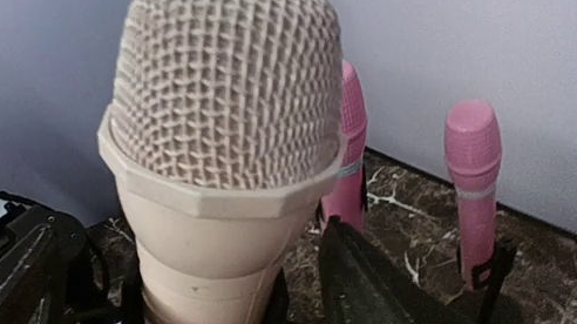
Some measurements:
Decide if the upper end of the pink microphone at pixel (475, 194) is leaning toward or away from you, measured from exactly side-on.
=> Toward
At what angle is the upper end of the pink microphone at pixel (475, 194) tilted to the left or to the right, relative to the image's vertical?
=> Left by 2°
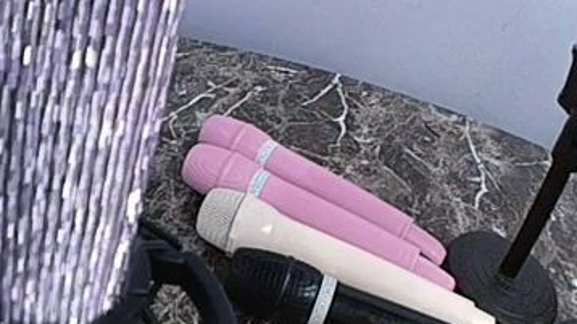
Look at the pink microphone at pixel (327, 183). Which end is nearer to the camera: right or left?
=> Right
